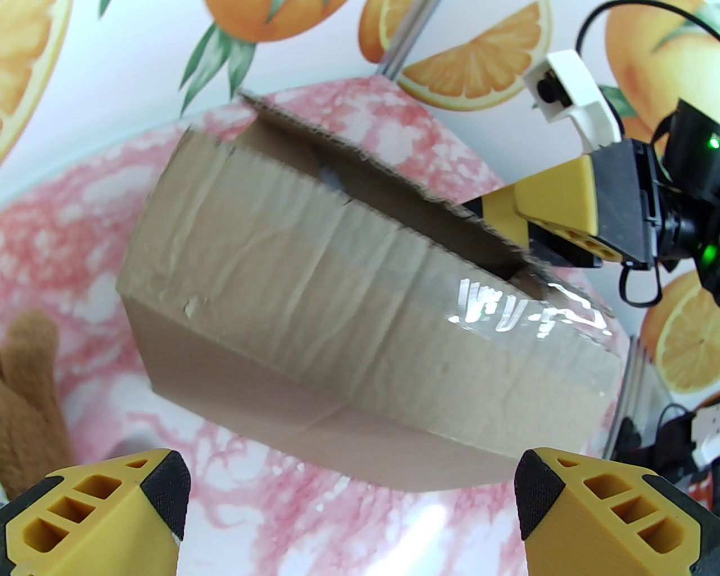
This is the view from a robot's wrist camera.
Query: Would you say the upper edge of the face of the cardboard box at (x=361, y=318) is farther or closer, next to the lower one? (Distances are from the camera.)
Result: Closer
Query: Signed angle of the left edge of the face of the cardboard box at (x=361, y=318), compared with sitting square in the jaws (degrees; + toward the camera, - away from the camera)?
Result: 2
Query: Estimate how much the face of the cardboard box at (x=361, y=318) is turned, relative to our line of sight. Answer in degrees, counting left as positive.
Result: -7
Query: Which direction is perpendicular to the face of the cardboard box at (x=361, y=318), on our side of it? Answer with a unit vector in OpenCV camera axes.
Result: (0.12, 0.16, -0.98)
